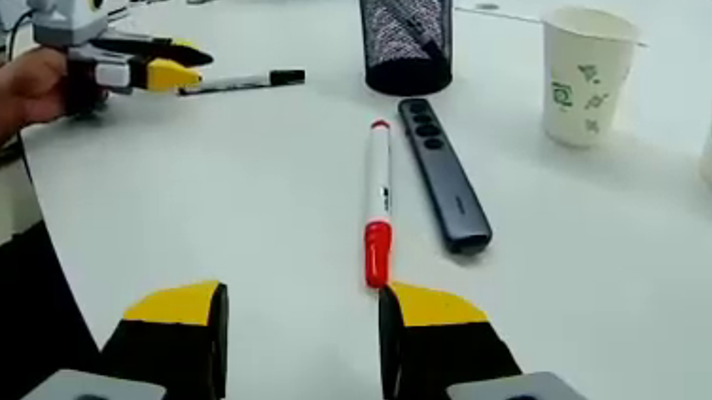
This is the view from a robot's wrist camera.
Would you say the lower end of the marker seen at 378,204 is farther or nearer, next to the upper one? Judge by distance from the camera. nearer
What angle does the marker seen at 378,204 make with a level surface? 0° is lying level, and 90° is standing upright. 0 degrees
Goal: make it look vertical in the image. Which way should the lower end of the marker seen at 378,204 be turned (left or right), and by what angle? turn it 1 degree right
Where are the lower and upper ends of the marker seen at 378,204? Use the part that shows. 376,287 and 378,120
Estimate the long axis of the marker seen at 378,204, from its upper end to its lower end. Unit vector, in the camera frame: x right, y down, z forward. [-0.05, 0.66, -0.75]
